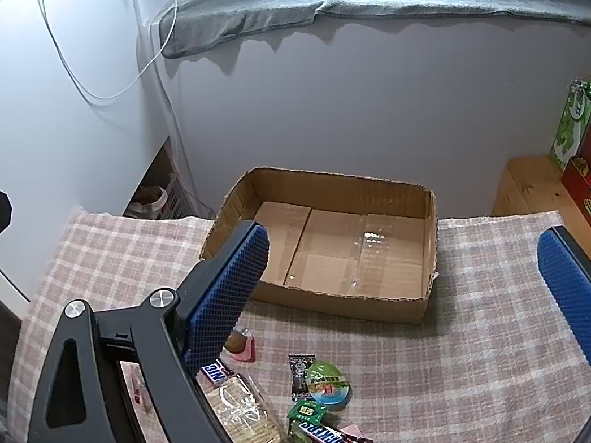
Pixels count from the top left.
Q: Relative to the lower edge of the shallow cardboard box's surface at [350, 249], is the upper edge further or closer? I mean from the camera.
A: Further
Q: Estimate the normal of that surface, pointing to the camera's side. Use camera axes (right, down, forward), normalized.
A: (-0.18, -0.64, -0.75)
